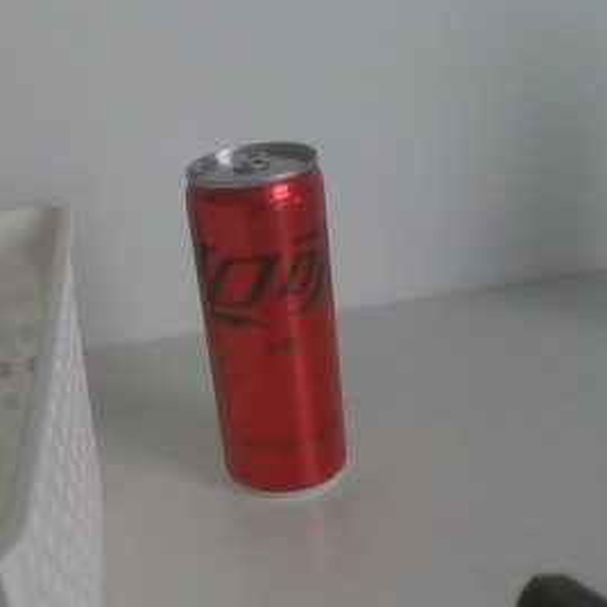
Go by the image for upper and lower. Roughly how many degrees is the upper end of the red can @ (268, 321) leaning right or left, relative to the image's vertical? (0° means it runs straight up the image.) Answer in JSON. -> {"direction": "left", "degrees": 4}
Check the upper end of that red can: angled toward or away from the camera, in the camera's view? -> toward
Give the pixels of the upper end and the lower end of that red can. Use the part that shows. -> (255, 143) and (280, 494)
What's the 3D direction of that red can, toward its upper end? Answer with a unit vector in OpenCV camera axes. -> (-0.05, -0.89, -0.46)
